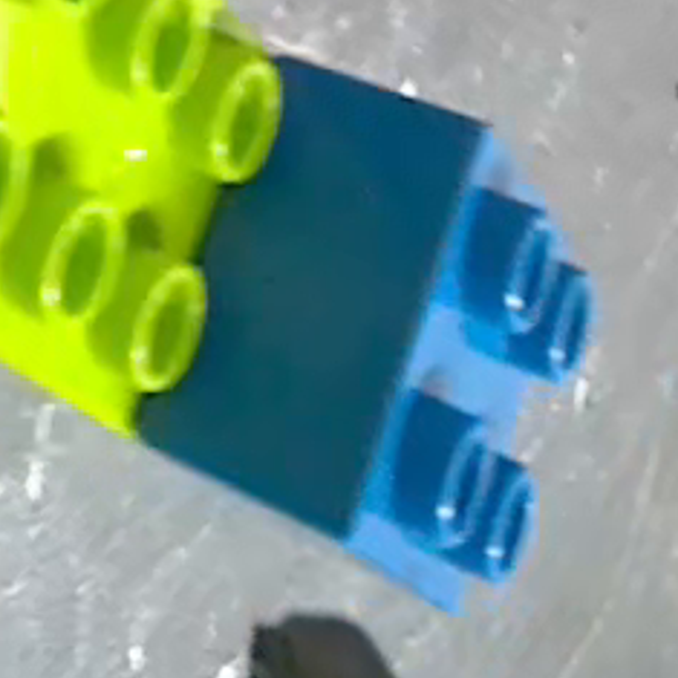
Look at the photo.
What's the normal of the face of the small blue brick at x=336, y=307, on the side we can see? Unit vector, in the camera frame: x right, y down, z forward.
x=-0.24, y=-0.16, z=-0.96

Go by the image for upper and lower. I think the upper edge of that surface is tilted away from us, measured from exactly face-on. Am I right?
yep

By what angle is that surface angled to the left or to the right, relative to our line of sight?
14° left

